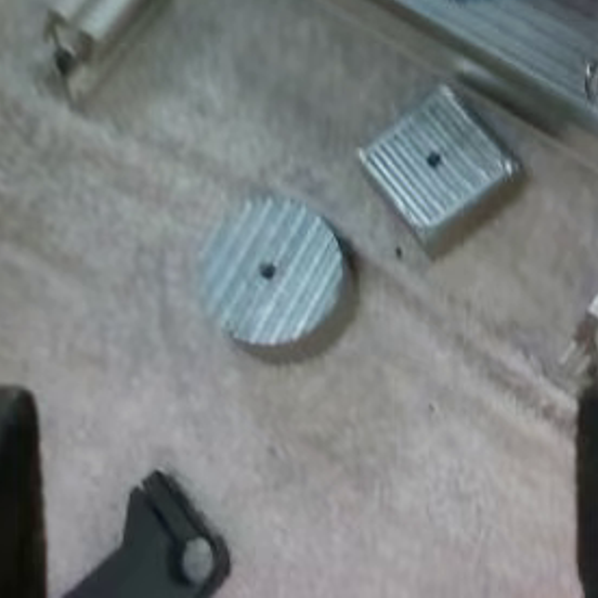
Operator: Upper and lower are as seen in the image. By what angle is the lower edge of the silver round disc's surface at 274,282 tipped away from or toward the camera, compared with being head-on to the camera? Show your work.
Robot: Normal (right, down, forward): [-0.23, -0.26, -0.94]
Result: toward the camera by 16 deg
